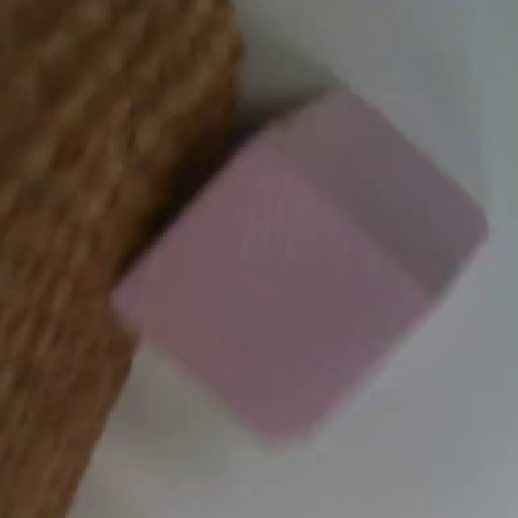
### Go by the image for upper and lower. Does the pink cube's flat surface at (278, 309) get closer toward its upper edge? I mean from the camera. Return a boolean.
True

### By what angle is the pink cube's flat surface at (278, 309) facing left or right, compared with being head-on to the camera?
21° left.

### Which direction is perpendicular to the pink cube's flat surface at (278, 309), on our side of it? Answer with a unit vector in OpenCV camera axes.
[-0.35, 0.25, -0.90]

